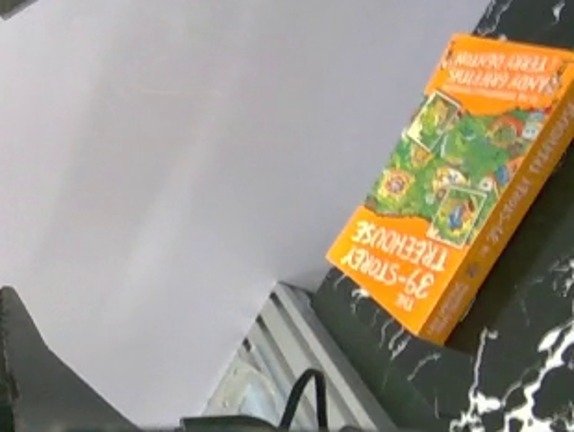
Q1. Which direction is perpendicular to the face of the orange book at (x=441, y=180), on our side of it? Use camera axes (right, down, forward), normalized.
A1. x=-0.84, y=-0.32, z=-0.45

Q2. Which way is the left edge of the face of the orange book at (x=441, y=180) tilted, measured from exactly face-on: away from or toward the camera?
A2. Away.

